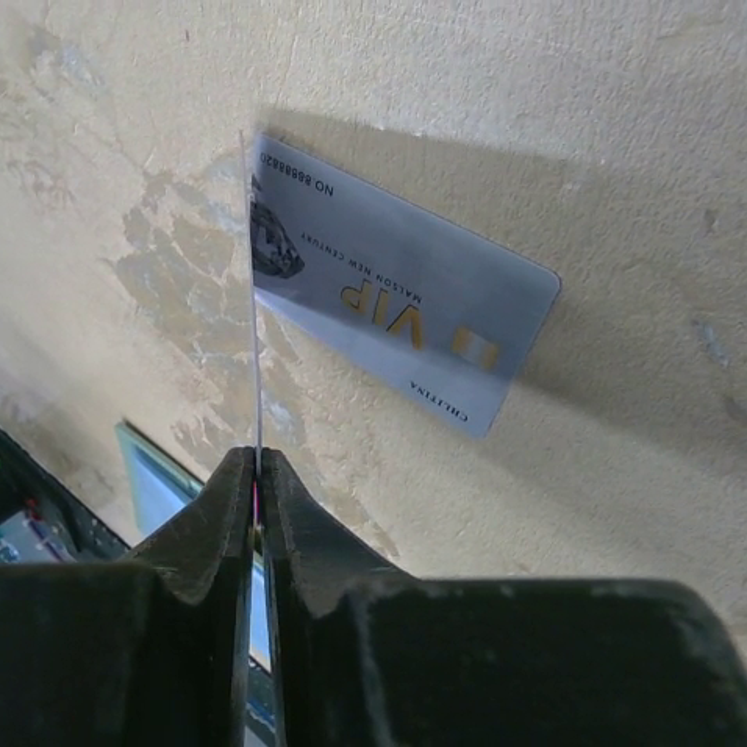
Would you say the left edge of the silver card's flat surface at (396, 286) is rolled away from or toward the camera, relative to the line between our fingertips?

Away.

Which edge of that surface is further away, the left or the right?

Left.

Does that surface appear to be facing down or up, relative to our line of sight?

Down.

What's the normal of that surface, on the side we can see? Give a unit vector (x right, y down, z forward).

[-0.57, 0.50, -0.65]

